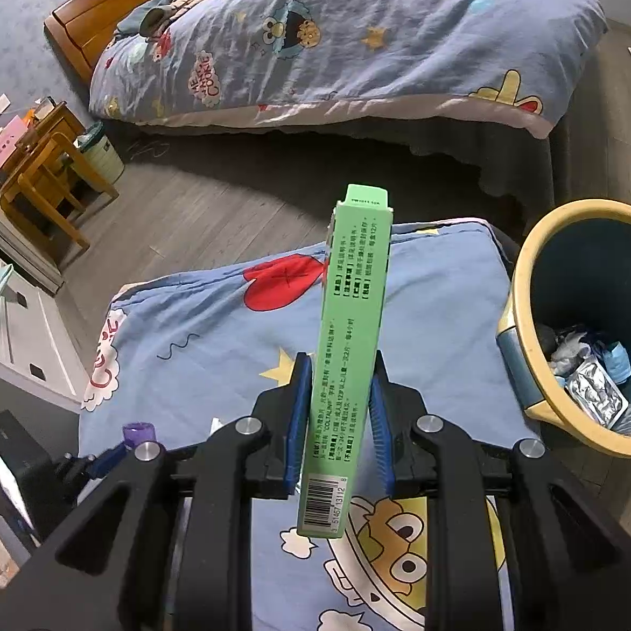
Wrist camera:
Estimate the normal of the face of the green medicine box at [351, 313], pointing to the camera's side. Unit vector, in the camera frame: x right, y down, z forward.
(-0.05, 0.09, -0.99)

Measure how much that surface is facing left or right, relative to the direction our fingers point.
1° right

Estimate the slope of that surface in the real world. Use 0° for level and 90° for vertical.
34°

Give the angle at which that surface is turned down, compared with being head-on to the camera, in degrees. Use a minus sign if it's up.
5

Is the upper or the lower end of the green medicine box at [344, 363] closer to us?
upper

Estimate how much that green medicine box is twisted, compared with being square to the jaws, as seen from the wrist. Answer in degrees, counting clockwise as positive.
8

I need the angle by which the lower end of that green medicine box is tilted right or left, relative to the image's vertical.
8° left

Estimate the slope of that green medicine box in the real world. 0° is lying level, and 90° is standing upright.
28°

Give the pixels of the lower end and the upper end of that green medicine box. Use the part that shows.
[317, 537] and [368, 186]

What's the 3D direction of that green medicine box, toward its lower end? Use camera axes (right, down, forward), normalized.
(-0.13, 0.98, 0.11)

